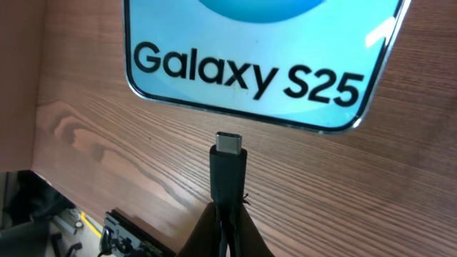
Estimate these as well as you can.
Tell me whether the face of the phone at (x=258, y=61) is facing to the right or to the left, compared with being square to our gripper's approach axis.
Left
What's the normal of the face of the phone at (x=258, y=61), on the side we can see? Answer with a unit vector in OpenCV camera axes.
(-0.22, 0.27, -0.94)
